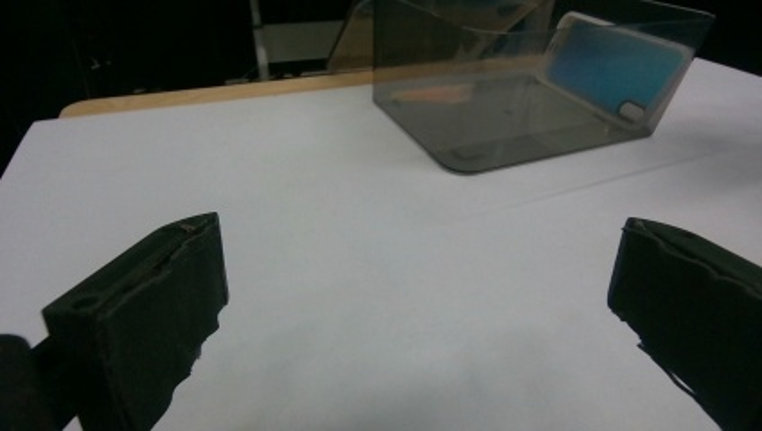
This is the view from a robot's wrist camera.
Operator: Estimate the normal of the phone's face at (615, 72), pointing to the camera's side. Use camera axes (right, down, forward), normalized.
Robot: [0.40, 0.60, -0.69]
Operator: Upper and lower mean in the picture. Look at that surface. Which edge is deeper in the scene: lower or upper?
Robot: Lower.
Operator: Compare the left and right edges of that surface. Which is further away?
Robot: Right.
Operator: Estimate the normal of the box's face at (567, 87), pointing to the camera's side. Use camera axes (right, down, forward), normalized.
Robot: [0.39, 0.60, -0.69]
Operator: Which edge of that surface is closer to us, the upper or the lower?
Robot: Upper.
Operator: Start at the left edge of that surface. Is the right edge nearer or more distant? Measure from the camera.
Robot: More distant.
